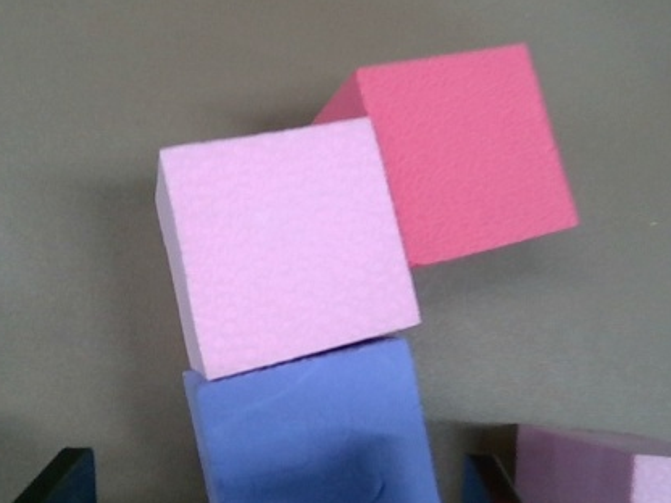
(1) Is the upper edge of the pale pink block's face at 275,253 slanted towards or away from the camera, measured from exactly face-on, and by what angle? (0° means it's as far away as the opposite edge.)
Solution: 8 degrees away
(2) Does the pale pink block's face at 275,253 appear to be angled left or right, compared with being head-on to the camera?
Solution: Right
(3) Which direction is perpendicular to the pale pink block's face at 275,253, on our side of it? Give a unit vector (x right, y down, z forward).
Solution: [0.27, -0.13, -0.95]
